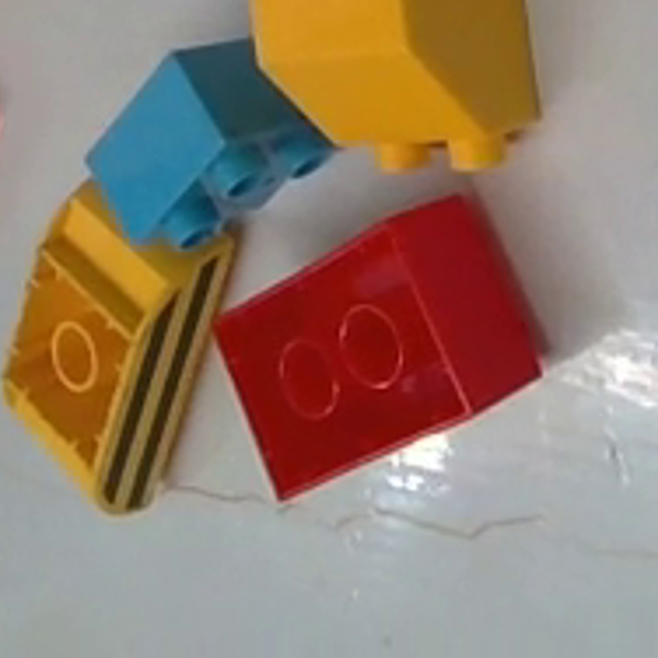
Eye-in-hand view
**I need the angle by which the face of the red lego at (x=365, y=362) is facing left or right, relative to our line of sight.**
41° left

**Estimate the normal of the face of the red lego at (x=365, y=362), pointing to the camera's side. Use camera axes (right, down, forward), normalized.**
[-0.65, 0.23, -0.72]

